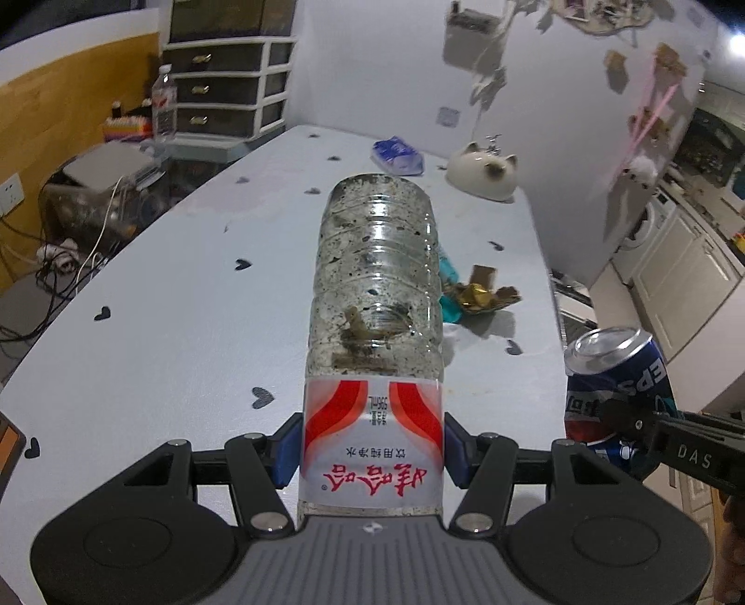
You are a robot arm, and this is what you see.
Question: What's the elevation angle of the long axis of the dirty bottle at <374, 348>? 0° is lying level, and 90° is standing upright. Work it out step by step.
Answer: Ends: lower <372, 522>; upper <376, 174>
Axis, upper to lower (right, down, forward): (-0.01, 0.89, -0.45)
Up: (0.19, -0.70, -0.69)
Result: 19 degrees

